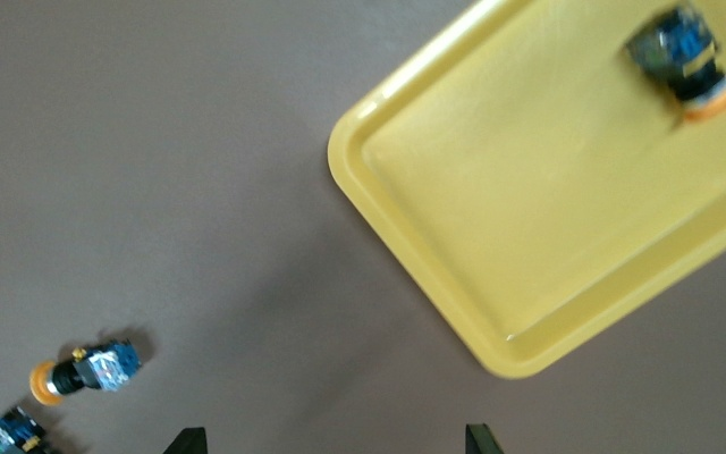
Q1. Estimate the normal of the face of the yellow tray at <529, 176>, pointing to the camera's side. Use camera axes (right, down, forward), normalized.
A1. (0.01, 0.20, -0.98)

